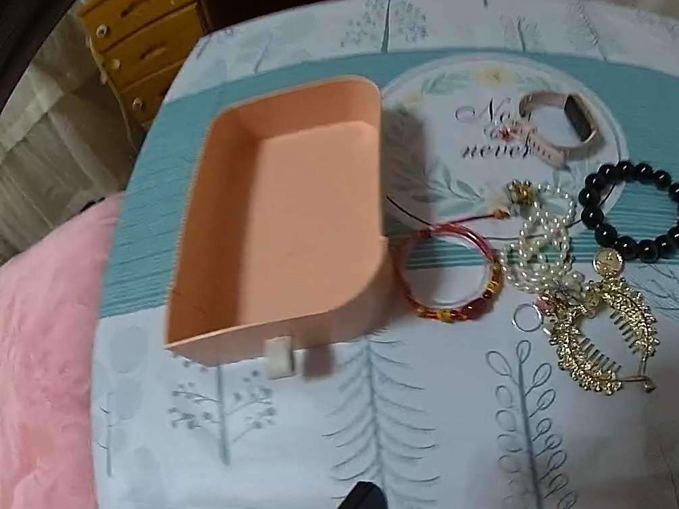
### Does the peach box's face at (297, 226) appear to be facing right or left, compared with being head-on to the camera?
left

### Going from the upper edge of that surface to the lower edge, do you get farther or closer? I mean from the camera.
closer

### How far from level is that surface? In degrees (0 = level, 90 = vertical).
0°

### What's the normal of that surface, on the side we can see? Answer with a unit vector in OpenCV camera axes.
[-0.24, -0.45, -0.86]

